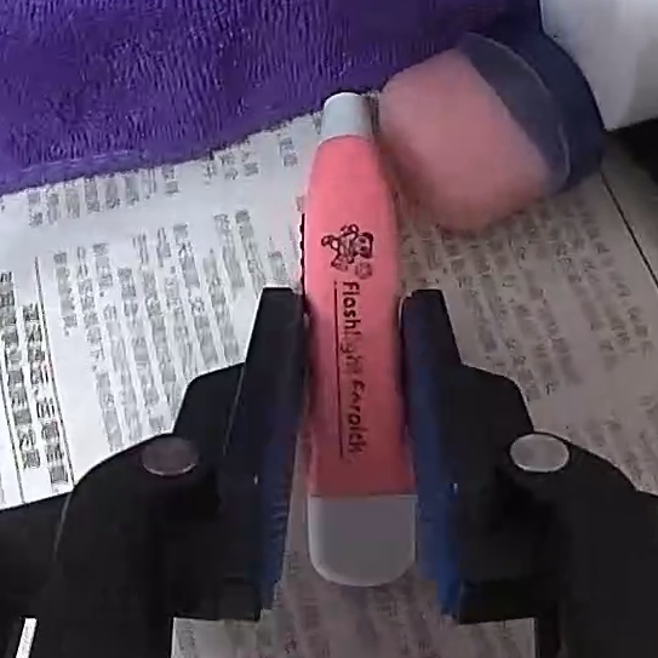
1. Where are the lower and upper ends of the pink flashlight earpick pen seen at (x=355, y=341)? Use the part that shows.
(x=364, y=587) and (x=345, y=93)
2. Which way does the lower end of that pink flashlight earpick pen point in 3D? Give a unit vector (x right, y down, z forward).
x=0.03, y=0.98, z=-0.21
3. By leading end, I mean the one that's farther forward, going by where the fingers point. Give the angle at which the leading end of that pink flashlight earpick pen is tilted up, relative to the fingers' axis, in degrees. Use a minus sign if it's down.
47
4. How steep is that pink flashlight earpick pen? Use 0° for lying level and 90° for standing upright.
3°
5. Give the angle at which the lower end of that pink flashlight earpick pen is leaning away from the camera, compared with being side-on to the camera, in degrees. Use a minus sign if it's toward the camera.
-13
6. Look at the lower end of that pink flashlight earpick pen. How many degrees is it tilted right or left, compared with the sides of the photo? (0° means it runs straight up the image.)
right by 2°
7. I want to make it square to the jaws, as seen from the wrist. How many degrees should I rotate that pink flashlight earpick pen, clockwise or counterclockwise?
turn it clockwise by 3°
